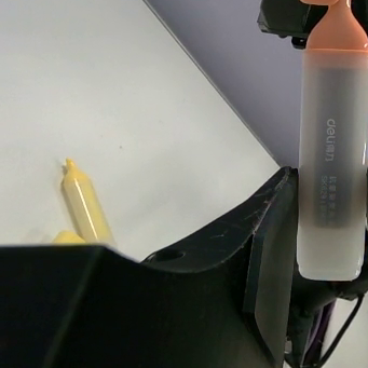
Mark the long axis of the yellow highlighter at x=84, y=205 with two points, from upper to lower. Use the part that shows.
x=66, y=159 and x=103, y=251

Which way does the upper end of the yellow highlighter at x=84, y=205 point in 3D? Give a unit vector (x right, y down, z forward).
x=-0.41, y=-0.86, z=0.32

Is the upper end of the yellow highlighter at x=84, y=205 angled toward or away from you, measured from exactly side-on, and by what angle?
Away from me by 21 degrees

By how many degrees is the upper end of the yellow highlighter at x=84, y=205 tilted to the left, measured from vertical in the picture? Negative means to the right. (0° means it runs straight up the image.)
22

